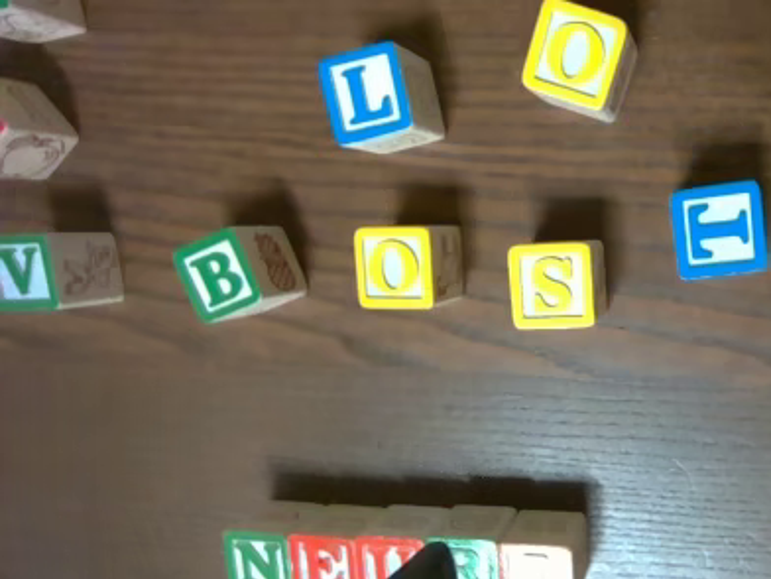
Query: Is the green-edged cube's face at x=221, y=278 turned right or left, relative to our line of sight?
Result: Left
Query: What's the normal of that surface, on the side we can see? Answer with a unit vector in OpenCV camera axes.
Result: (-0.47, 0.13, -0.87)
